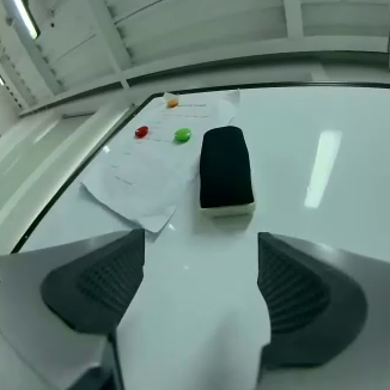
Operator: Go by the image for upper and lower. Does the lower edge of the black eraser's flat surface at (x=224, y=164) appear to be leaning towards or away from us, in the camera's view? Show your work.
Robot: Normal (right, down, forward): [-0.35, -0.47, -0.81]
Result: towards
